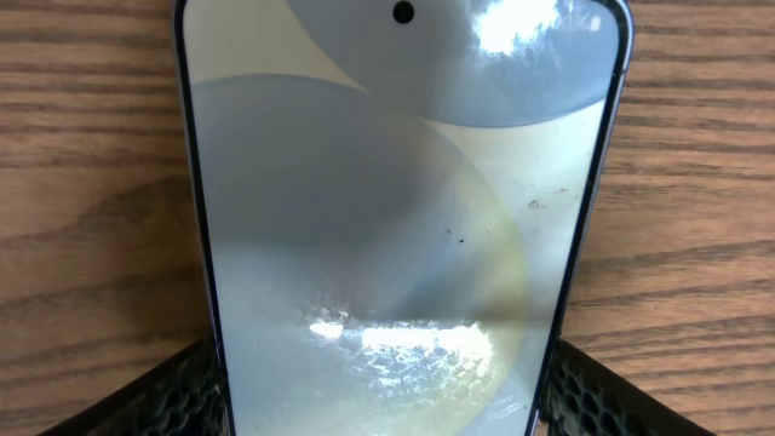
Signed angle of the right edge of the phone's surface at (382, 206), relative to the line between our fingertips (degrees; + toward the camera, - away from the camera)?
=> -2
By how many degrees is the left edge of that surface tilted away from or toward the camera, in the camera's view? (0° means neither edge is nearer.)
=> toward the camera by 1 deg
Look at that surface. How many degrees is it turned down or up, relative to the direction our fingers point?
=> up by 6 deg
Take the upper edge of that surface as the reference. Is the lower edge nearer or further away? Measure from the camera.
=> further away
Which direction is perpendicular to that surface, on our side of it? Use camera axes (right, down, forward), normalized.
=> x=0.03, y=0.34, z=-0.94
